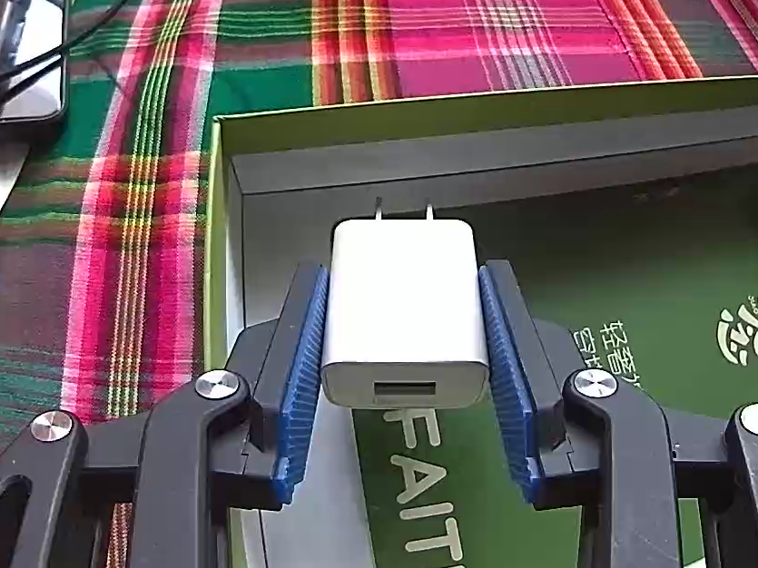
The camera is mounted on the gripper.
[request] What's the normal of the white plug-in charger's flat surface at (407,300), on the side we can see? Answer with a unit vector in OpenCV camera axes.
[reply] x=-0.04, y=-0.61, z=-0.79
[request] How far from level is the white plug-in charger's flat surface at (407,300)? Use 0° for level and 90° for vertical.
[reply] 15°
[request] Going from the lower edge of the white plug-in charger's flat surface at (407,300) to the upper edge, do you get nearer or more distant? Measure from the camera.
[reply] More distant
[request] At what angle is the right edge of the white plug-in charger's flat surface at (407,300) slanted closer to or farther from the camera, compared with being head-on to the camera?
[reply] 0°
